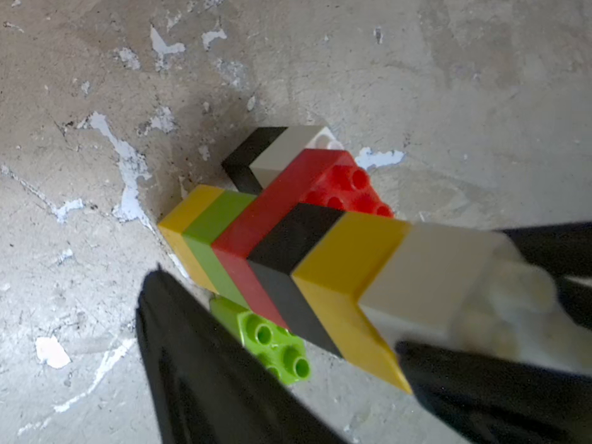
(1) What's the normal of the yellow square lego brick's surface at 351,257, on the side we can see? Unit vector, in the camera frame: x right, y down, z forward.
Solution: x=-0.49, y=-0.70, z=-0.52
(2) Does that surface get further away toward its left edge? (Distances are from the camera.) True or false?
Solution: True.
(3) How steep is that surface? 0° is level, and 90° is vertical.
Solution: 87 deg.
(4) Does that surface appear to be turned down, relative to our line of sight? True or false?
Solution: False.
